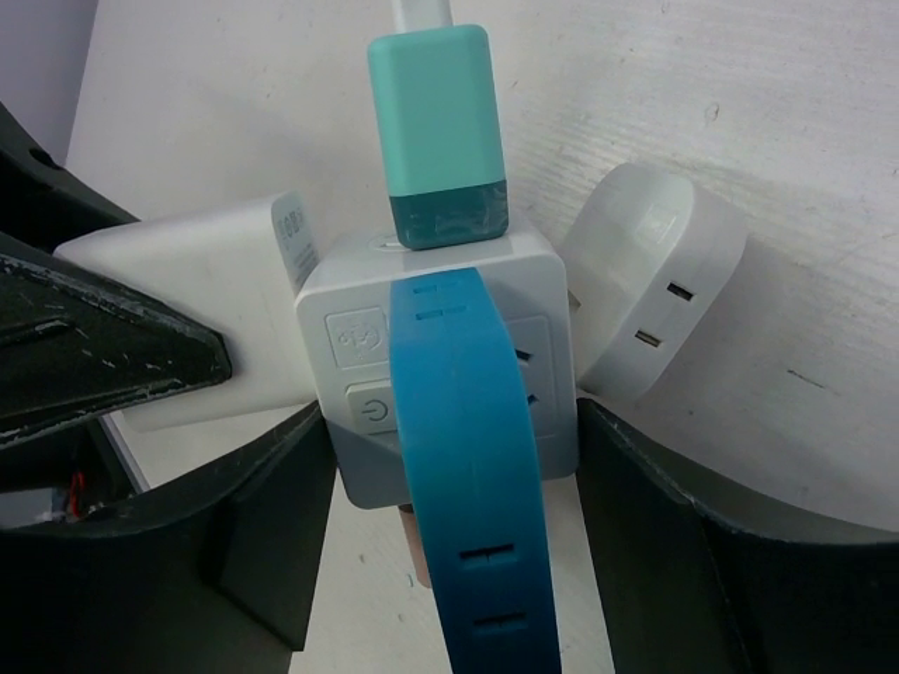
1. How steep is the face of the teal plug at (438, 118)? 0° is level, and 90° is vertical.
44°.
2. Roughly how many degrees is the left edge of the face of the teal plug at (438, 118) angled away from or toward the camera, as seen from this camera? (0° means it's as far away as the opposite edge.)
Away from the camera by 2°.
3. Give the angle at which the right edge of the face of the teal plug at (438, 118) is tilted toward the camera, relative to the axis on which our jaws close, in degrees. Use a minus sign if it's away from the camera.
0
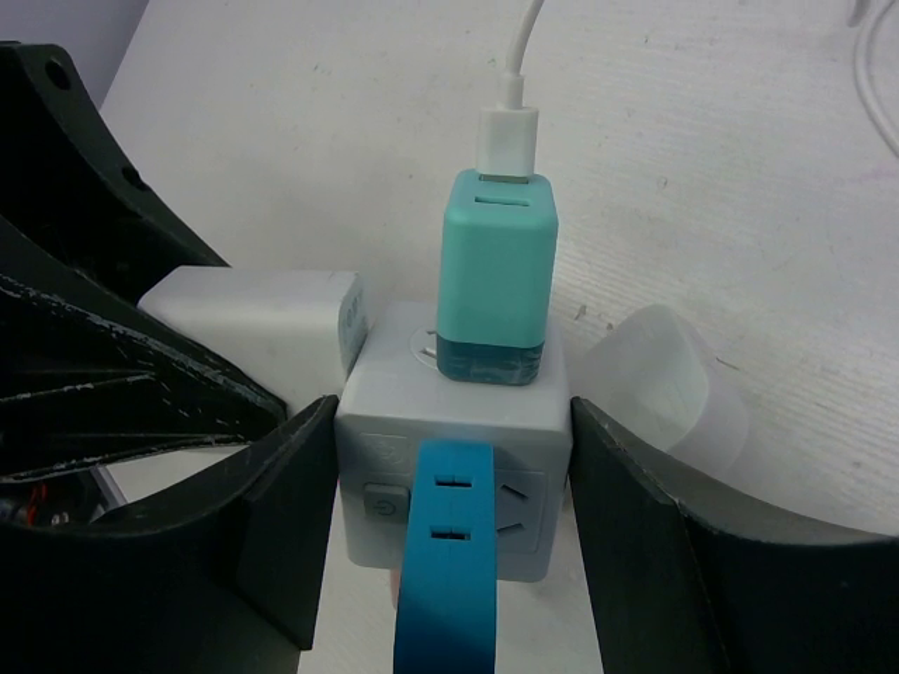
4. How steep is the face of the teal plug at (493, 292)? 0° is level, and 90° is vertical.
49°.
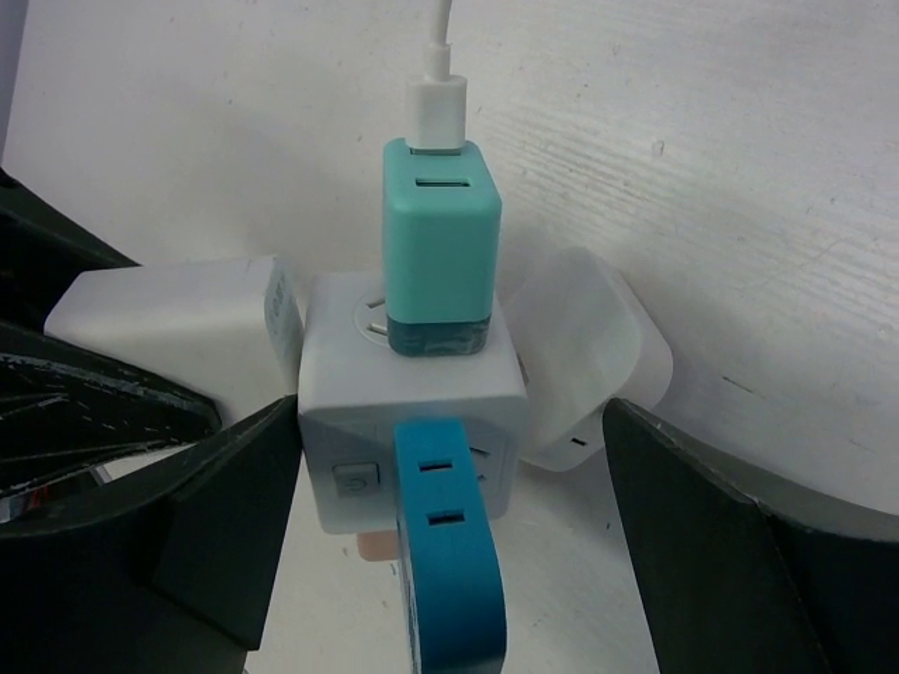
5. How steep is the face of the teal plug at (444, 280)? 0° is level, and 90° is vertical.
54°.
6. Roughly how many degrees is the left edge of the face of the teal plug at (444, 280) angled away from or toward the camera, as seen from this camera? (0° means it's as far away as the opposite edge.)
Toward the camera by 3°.
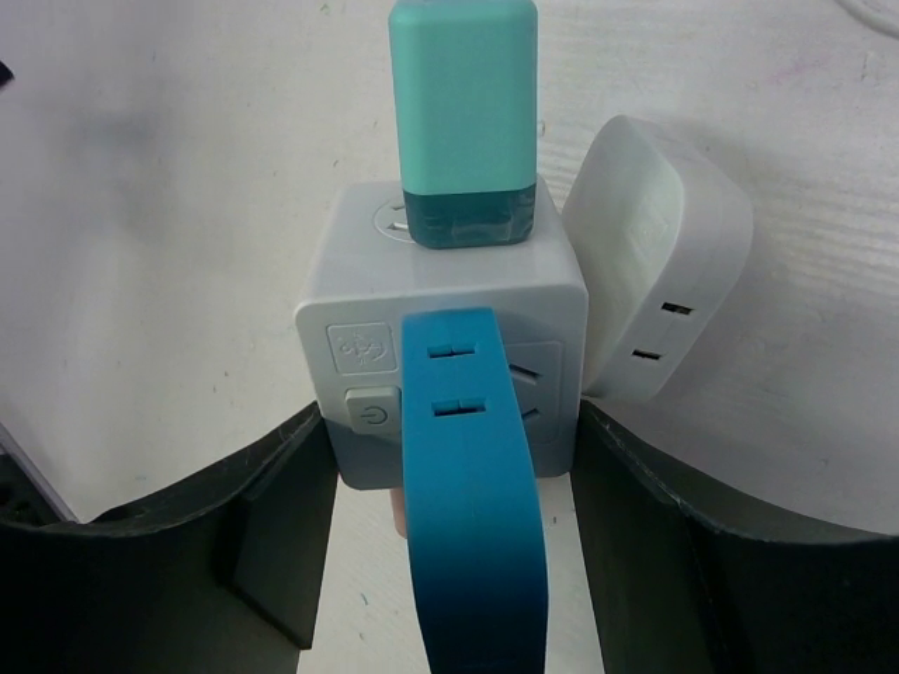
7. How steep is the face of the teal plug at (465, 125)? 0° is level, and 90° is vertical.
46°.
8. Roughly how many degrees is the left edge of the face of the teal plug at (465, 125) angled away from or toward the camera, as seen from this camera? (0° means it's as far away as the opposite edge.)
Toward the camera by 1°.
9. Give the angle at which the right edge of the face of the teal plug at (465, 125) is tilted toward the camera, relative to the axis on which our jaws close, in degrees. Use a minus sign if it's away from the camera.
-1
